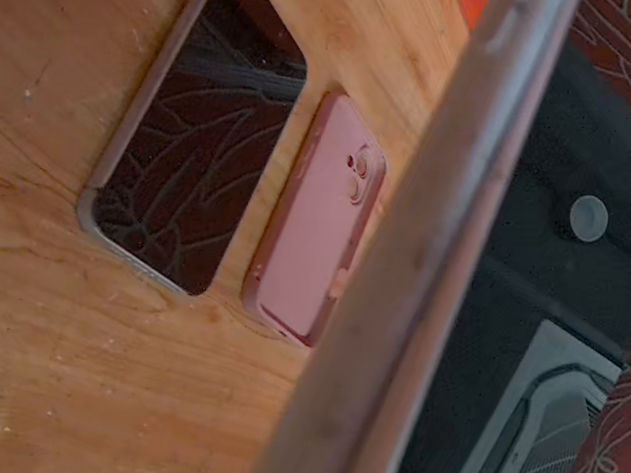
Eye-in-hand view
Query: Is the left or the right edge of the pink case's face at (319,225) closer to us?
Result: left
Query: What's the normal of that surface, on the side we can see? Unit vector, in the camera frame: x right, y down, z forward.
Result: (0.83, 0.14, -0.55)
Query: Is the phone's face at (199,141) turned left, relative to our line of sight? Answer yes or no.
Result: no
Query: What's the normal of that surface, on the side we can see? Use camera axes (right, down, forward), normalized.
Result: (0.82, 0.14, -0.56)
